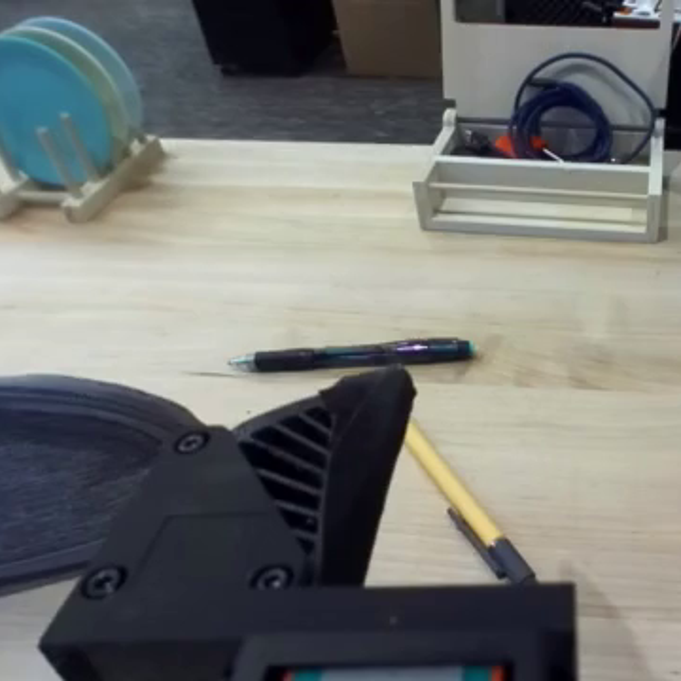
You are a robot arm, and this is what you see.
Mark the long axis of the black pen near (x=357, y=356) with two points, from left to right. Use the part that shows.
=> (x=229, y=364) and (x=473, y=348)
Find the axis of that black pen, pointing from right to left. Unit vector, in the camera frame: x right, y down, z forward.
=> [-0.96, 0.06, 0.27]
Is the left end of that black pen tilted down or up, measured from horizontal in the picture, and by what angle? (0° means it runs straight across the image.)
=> Down by 4°.
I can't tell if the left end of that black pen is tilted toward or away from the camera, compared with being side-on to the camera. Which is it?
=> Away from the camera.
